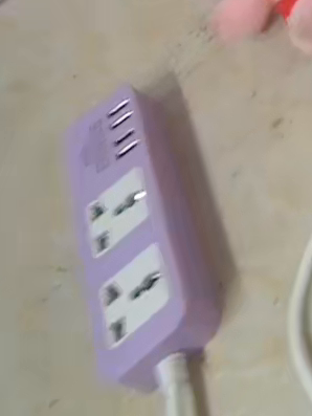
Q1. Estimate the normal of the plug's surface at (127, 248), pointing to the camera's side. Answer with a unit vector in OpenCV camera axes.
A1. x=-0.61, y=-0.31, z=-0.73

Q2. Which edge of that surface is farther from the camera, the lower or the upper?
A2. The upper edge

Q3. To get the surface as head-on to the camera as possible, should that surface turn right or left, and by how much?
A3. Turn it 41° right

